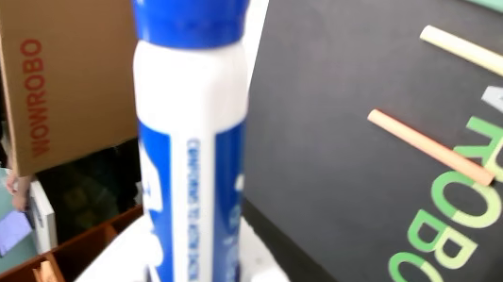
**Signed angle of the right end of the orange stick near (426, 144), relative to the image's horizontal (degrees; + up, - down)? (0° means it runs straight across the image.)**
-29

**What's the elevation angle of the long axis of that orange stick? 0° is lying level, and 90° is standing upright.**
1 deg

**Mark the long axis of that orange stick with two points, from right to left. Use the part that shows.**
(492, 181) and (370, 113)

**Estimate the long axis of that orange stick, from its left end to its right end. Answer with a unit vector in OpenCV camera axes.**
(0.71, 0.56, -0.43)

